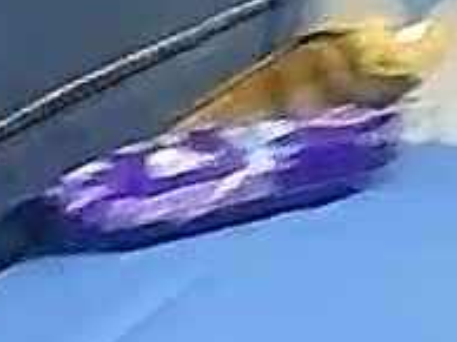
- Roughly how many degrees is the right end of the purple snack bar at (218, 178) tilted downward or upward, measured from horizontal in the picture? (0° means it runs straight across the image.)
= 12° up.
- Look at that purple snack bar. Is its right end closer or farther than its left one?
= Farther.
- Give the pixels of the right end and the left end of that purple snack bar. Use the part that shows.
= (403, 141) and (35, 222)
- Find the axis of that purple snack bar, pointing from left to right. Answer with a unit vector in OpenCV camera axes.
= (0.91, -0.20, 0.37)
